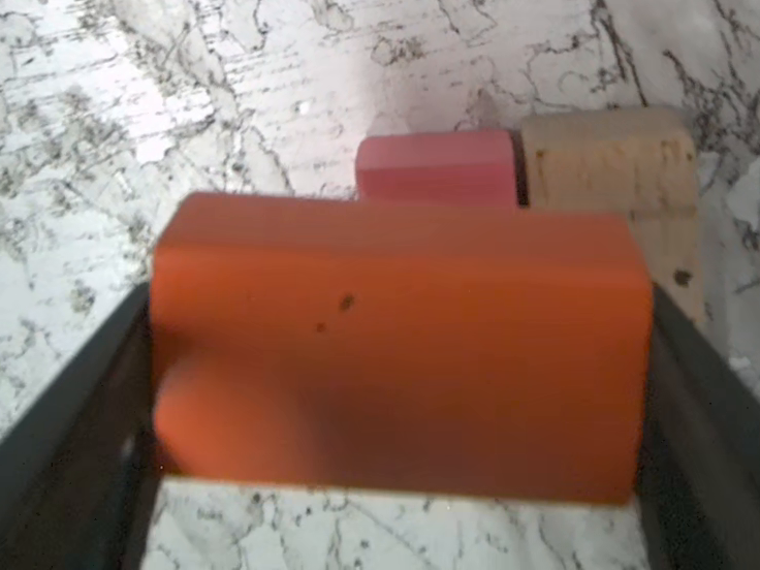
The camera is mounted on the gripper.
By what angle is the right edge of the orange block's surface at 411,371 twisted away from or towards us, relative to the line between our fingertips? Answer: 3° towards us
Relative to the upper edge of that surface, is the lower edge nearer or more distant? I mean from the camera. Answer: More distant
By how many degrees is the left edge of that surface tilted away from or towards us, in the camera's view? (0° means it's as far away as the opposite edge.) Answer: 2° away from us
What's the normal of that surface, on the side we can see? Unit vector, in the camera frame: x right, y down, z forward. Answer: (-0.07, 0.53, -0.85)
